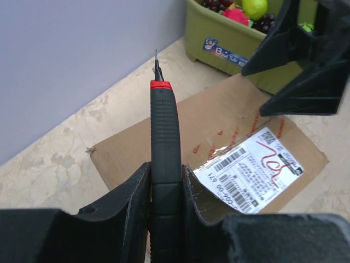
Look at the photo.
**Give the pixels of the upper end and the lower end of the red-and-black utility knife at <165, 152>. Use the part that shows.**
<162, 50> and <169, 262>

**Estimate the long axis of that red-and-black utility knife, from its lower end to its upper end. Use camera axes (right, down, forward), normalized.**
(-0.05, -0.95, 0.31)

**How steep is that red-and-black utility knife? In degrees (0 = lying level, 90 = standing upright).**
10 degrees

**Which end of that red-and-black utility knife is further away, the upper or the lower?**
upper

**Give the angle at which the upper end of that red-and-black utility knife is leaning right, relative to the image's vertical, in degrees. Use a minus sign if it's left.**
-2

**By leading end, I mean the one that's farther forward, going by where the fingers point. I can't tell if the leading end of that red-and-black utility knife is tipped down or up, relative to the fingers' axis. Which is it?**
up

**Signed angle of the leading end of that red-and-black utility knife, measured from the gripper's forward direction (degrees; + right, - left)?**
-3

